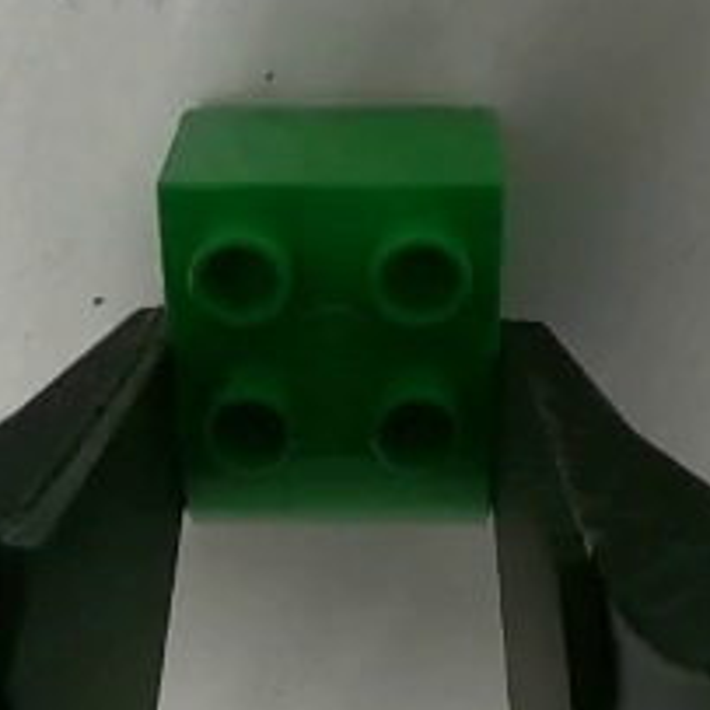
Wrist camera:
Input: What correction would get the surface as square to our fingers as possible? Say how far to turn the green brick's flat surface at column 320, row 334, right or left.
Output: Turn it left by 1 deg
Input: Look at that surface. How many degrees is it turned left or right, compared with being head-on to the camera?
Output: Left by 3 deg
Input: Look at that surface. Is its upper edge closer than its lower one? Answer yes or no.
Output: Yes
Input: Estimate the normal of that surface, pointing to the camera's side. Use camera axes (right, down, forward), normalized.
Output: x=-0.02, y=0.50, z=-0.87
